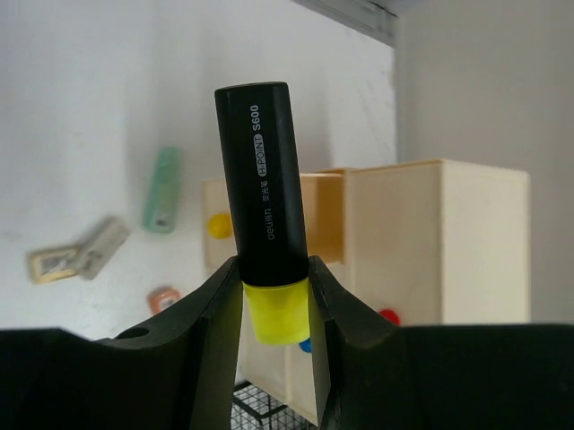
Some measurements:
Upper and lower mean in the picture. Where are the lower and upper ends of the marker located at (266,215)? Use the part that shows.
(285,344) and (247,84)
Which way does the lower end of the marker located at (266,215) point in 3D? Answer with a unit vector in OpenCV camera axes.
(0.12, 0.93, 0.34)
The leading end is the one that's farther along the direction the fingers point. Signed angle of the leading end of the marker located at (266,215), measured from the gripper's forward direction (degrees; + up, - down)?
60
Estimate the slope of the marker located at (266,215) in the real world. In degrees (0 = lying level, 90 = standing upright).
10°
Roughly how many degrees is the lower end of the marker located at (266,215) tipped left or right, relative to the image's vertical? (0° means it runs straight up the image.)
right by 8°
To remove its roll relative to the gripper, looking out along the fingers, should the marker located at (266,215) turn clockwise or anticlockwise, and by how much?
turn it clockwise by 7°
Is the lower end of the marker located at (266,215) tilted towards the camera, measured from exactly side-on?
no
